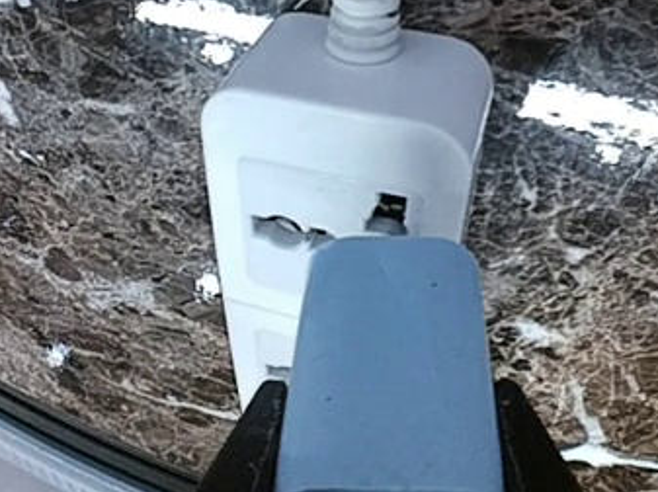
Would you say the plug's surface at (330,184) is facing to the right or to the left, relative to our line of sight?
Left

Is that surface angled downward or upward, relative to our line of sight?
Down

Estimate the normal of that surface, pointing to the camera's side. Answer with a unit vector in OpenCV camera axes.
(-0.29, 0.68, -0.68)

